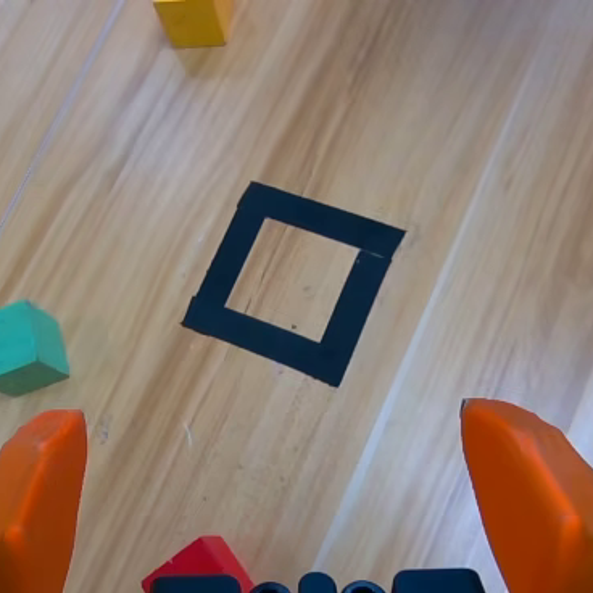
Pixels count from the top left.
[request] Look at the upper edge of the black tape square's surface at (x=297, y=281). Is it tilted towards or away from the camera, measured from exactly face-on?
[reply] away
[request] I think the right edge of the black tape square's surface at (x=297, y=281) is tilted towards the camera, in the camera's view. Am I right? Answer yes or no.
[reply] yes
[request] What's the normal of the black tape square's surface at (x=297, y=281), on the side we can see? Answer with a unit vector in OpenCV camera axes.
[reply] x=-0.13, y=-0.36, z=-0.92
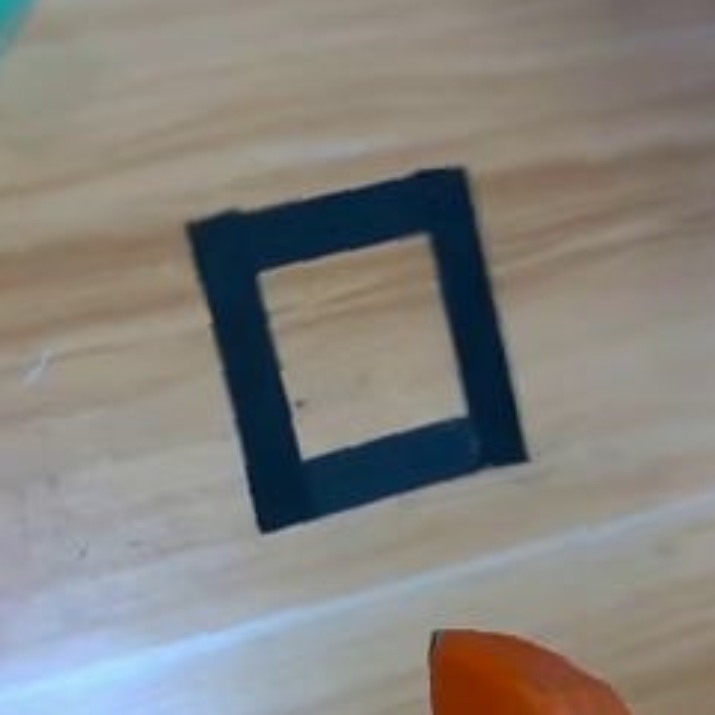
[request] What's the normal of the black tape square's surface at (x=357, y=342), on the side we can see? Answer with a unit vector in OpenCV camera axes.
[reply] x=0.44, y=-0.17, z=-0.88
